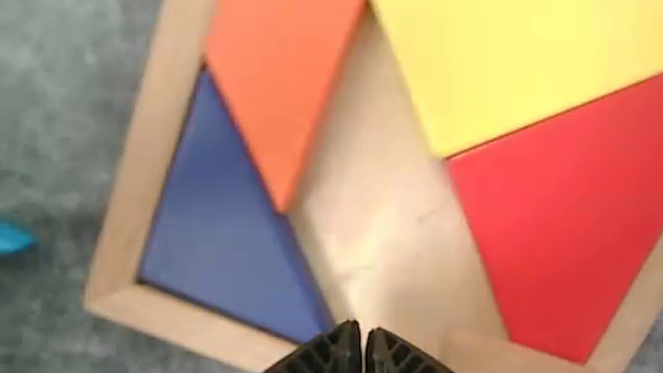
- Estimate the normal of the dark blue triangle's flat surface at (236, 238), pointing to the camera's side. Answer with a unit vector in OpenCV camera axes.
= x=-0.12, y=0.17, z=-0.98
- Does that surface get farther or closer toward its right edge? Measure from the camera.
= Closer
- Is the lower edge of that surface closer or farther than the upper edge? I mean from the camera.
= Farther
